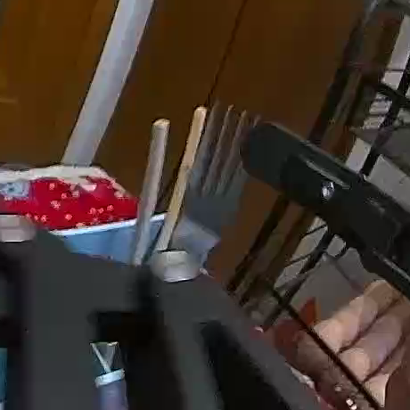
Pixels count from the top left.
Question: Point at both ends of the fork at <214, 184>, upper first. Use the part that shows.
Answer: <230, 106> and <192, 260>

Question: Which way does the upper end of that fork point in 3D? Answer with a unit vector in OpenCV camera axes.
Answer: x=0.21, y=-0.97, z=-0.15

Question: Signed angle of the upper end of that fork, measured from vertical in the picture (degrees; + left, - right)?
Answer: -14

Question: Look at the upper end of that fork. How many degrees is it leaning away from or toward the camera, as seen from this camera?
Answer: 6 degrees toward

